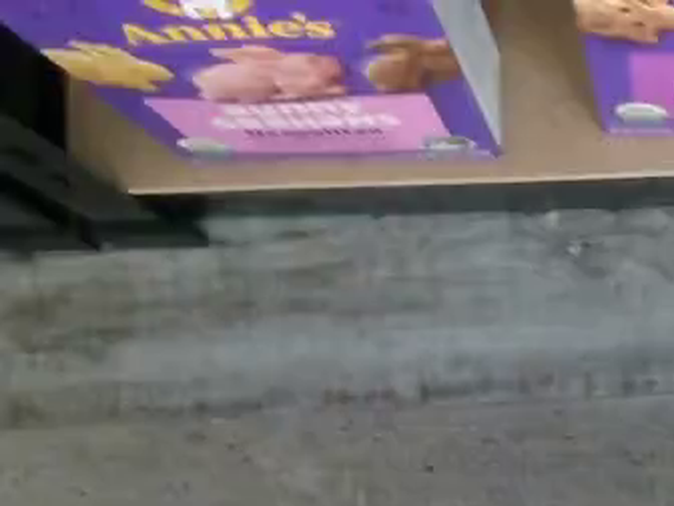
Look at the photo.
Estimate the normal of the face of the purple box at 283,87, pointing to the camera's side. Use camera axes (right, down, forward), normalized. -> (0.00, 0.97, -0.23)
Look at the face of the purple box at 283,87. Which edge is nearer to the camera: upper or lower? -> upper
